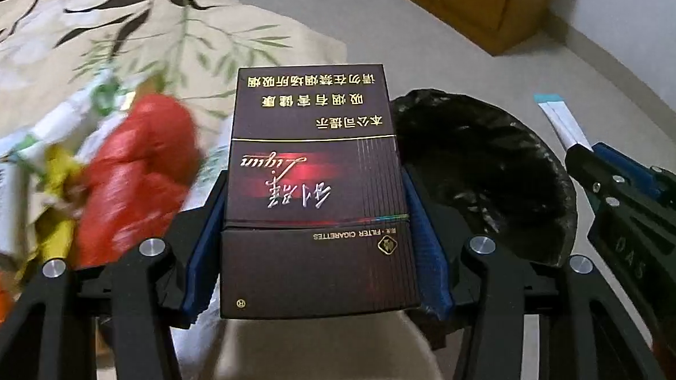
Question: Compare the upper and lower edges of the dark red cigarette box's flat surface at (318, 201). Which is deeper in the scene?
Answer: upper

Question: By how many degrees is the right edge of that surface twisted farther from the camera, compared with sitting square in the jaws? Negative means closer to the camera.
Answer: 1

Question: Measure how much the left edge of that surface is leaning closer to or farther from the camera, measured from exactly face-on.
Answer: 2° closer

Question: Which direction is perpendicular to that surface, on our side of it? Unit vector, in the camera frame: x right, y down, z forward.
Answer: (0.09, -0.35, -0.93)

